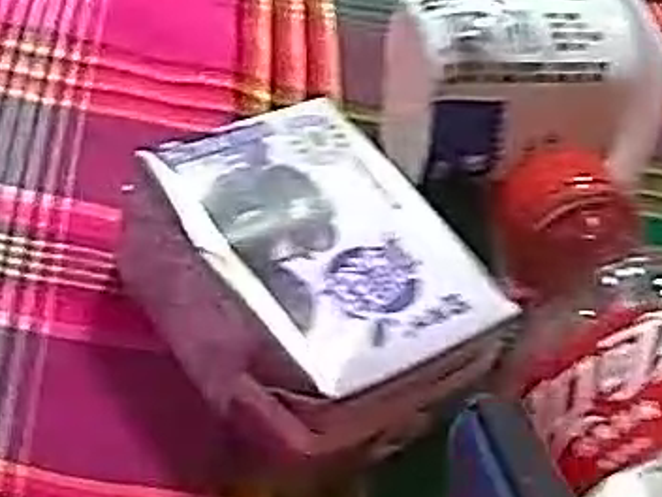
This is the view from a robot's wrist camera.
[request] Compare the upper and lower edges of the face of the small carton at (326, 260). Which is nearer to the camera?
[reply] lower
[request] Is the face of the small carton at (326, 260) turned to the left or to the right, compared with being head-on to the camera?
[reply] right
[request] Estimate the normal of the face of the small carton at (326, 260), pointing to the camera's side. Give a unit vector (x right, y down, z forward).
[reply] x=0.22, y=-0.66, z=-0.72
